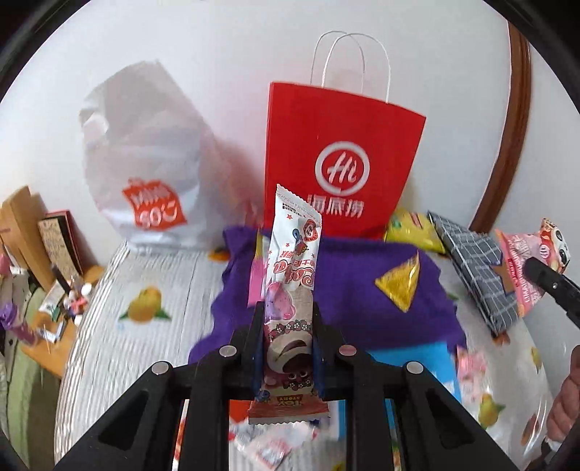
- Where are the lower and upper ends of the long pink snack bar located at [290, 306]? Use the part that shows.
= [285, 426] and [294, 185]
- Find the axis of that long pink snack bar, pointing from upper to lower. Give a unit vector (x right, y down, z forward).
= (-0.03, 0.93, -0.37)
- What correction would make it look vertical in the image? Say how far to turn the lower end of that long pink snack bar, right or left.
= Turn it right by 2°.
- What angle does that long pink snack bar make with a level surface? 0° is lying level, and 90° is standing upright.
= 31°.
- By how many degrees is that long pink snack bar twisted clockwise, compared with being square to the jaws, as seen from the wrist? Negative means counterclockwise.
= 3
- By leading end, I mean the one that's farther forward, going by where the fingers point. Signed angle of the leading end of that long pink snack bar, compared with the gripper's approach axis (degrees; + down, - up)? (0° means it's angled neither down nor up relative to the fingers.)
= -57
